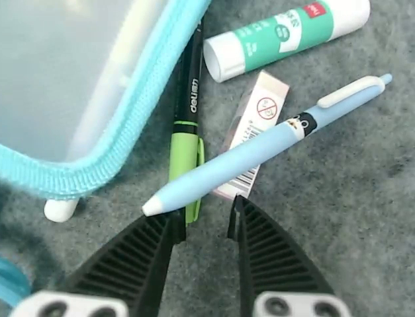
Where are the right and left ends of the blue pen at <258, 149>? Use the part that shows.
<390, 73> and <144, 214>
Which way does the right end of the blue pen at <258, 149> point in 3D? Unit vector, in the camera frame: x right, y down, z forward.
[0.84, -0.46, 0.30]
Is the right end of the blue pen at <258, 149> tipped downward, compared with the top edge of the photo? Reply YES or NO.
NO
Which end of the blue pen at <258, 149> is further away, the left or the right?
right
